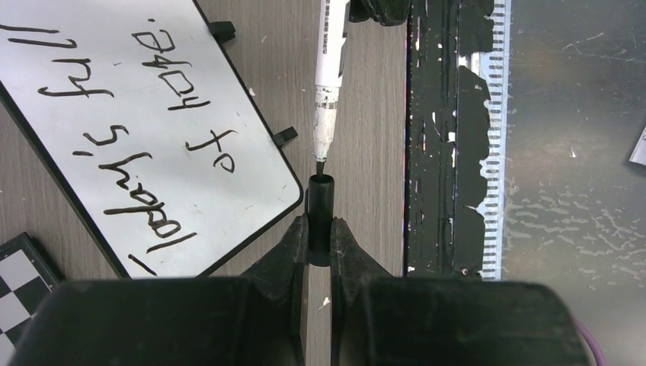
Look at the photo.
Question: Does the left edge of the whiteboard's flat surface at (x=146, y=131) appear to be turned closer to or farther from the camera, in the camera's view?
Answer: Closer.

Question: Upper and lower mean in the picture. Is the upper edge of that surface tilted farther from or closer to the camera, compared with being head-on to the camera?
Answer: Farther.

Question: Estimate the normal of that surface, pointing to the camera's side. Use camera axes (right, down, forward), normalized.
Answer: [0.72, -0.33, -0.61]

